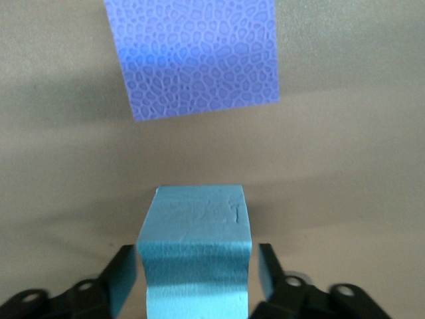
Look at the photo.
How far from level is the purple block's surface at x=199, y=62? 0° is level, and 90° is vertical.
3 degrees
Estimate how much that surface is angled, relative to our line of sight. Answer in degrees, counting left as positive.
3
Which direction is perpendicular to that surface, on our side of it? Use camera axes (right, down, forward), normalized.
[0.00, 0.43, -0.90]
